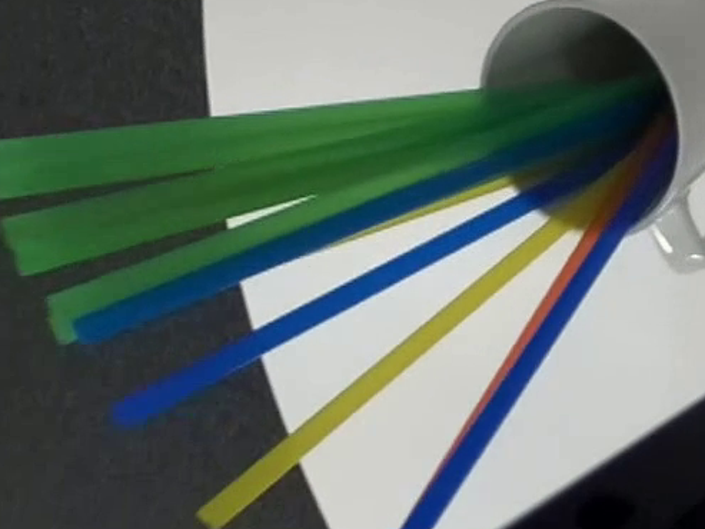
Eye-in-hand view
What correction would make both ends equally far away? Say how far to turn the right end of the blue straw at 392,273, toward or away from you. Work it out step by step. Ends: right 619,154; left 113,419
Axis, left to right (right, down, forward): x=0.87, y=-0.46, z=0.19
Result: Turn it 13 degrees toward me
